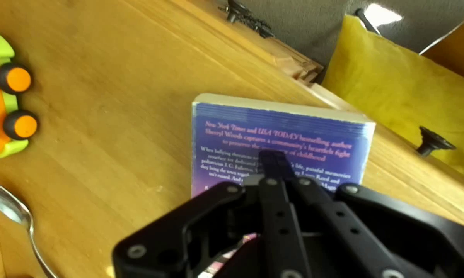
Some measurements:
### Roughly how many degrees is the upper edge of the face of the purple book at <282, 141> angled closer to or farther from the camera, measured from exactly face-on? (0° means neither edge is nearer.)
18° closer.

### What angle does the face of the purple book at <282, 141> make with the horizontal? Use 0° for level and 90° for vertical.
5°.

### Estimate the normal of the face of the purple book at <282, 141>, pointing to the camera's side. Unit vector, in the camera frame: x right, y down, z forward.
[-0.25, 0.30, -0.92]

